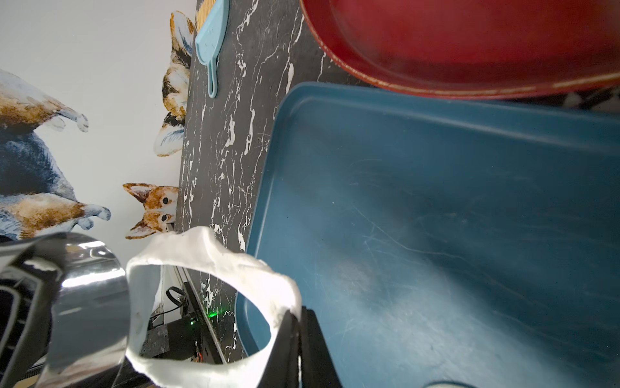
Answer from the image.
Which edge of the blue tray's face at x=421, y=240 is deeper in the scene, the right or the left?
Left
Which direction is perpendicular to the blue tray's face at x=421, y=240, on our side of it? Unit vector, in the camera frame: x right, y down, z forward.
x=-0.71, y=-0.02, z=-0.70
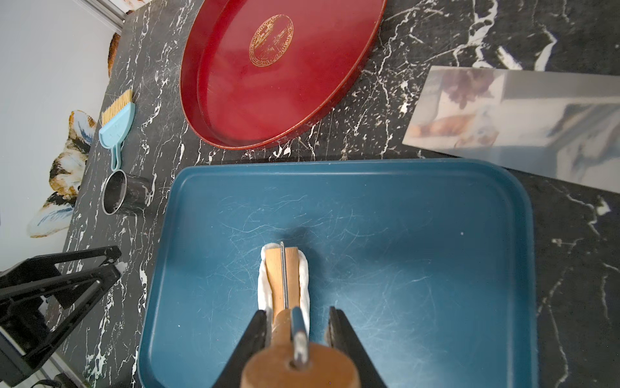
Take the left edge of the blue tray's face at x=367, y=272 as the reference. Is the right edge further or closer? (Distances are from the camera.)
Closer
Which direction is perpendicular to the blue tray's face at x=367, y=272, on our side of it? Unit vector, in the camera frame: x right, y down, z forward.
x=-0.40, y=-0.20, z=-0.89
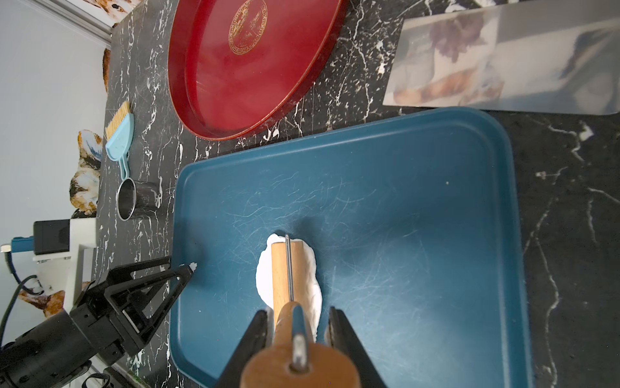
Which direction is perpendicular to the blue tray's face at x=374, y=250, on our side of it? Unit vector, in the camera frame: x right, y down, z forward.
x=-0.48, y=-0.10, z=-0.87
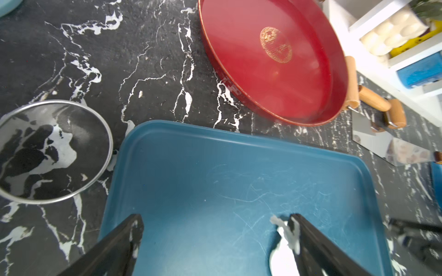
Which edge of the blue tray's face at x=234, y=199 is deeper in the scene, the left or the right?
Right
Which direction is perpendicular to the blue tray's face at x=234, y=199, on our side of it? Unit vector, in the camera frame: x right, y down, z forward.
x=0.37, y=-0.25, z=-0.90
